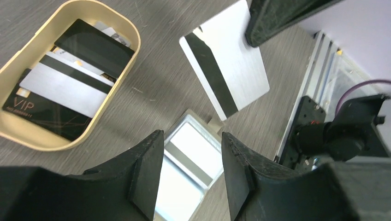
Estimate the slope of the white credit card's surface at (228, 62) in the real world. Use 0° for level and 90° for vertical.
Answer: 42°
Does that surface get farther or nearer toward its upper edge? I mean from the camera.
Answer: Nearer
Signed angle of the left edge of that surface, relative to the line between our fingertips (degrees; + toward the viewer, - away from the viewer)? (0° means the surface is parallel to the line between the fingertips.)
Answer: 21
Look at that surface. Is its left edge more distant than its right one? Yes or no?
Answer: No
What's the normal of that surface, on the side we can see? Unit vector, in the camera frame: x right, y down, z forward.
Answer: [0.36, 0.49, -0.80]
